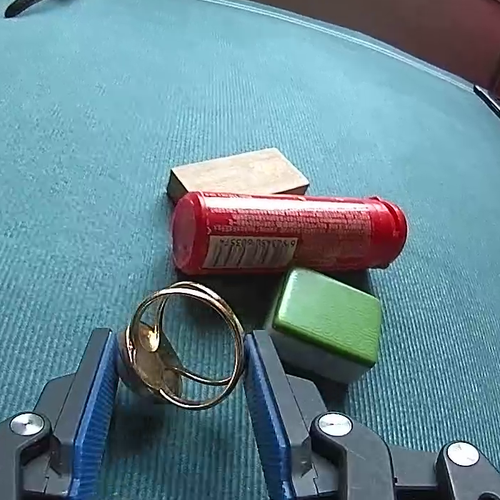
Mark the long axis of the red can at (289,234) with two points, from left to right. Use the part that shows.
(171,235) and (406,233)
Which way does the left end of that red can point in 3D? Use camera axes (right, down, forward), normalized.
[-0.91, 0.02, -0.41]
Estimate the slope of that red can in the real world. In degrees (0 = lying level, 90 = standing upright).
0 degrees
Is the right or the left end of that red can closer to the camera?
the left end
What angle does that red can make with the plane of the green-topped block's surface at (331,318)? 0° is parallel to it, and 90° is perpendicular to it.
1 degree
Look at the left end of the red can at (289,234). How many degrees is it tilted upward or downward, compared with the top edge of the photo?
1 degree downward
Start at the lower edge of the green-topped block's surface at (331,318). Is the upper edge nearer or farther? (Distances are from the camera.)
farther
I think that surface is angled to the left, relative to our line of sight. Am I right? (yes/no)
no
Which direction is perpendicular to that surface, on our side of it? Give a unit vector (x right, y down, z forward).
[0.33, -0.61, -0.72]
